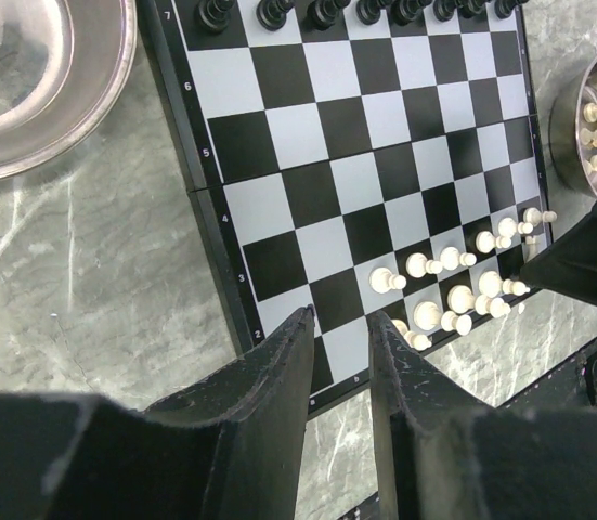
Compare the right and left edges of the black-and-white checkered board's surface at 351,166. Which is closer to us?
Left.
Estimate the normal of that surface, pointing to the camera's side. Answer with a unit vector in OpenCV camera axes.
[0.45, 0.06, -0.89]
